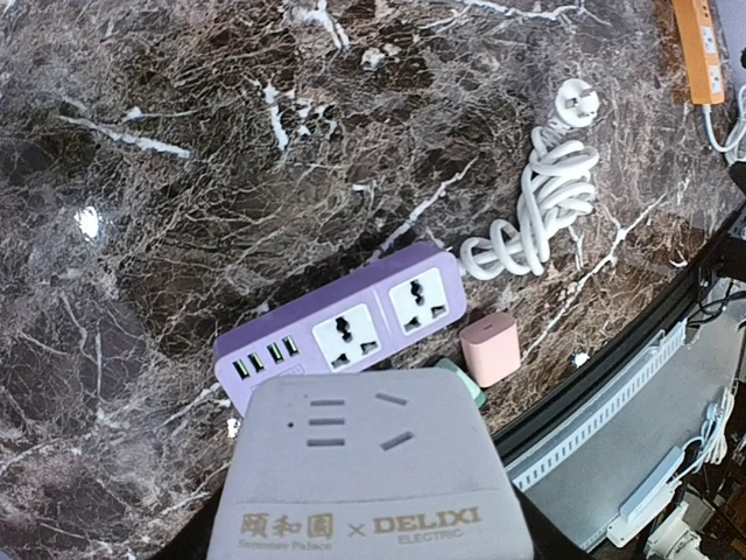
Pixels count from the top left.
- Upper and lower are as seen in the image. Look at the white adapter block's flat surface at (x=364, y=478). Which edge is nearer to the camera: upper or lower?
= the lower edge
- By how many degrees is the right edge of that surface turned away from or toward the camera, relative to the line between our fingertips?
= 1° away from the camera
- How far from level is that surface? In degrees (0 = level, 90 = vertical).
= 81°
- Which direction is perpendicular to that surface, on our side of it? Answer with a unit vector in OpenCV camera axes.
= [0.00, -0.90, -0.44]
